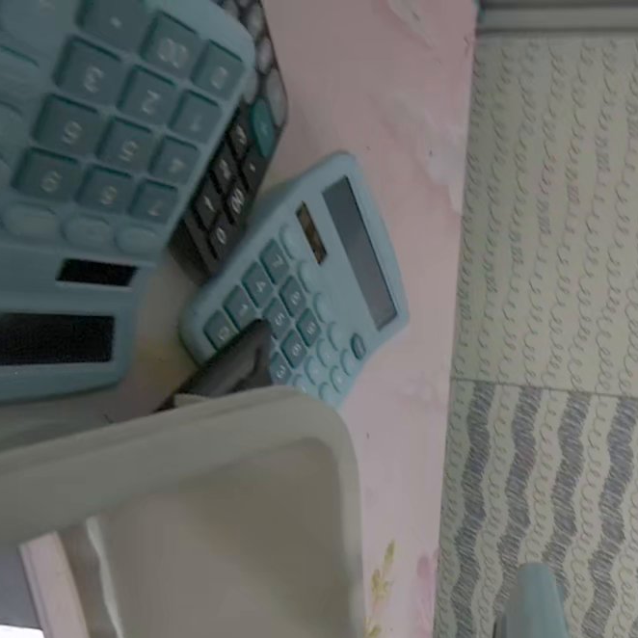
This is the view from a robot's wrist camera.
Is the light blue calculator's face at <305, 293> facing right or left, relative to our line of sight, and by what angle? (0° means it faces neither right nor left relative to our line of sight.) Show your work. Normal (right, down, forward): (0.77, 0.13, -0.62)
Result: 50 deg right.
